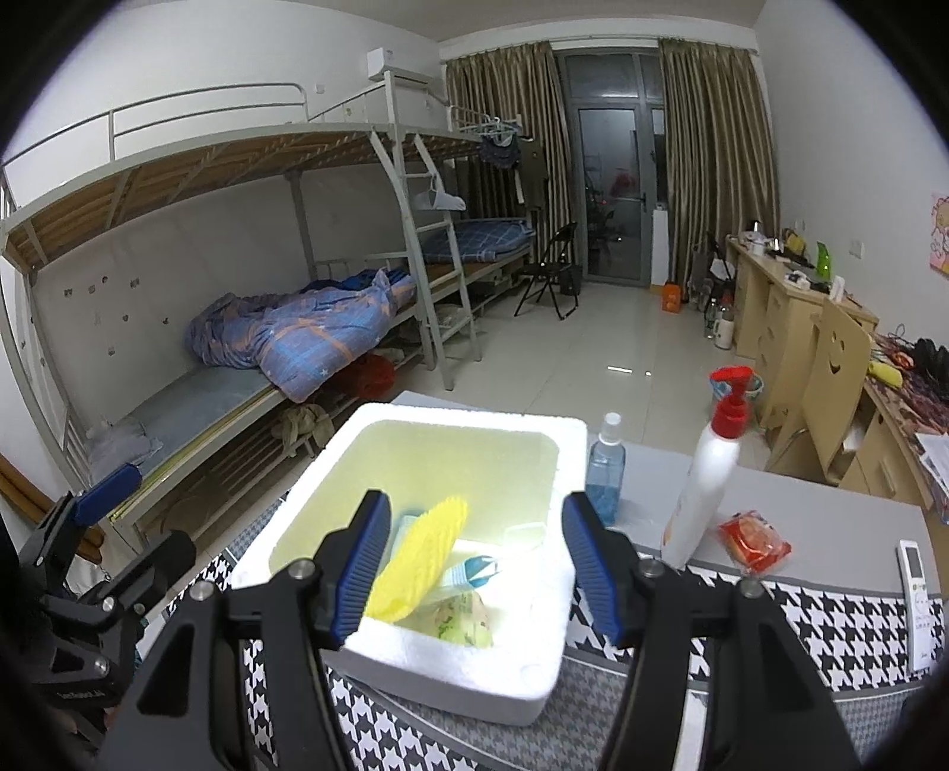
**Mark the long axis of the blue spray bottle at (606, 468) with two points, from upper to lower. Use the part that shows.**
(609, 411) and (601, 524)

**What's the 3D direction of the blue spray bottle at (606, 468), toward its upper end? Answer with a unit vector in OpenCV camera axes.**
[-0.15, -0.90, -0.41]

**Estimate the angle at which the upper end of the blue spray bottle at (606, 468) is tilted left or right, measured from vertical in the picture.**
4 degrees right

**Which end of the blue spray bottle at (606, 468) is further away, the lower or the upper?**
lower

